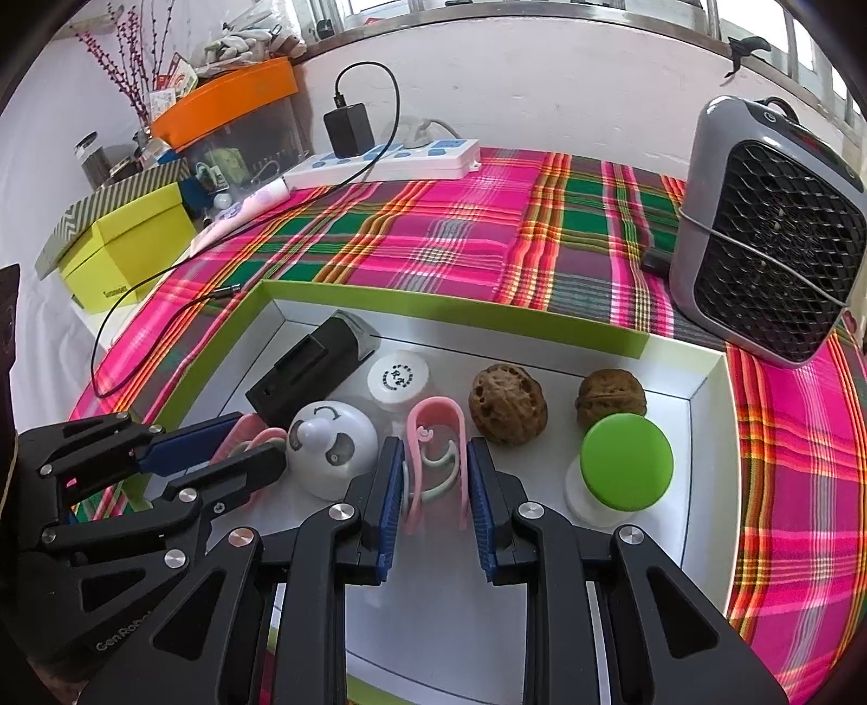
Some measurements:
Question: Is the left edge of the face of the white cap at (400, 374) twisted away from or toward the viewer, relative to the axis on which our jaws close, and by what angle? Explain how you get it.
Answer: Normal (right, down, forward): (-0.17, -0.60, -0.78)
Line between the fingertips: (1.00, 0.00, 0.01)
Result: Away by 10 degrees

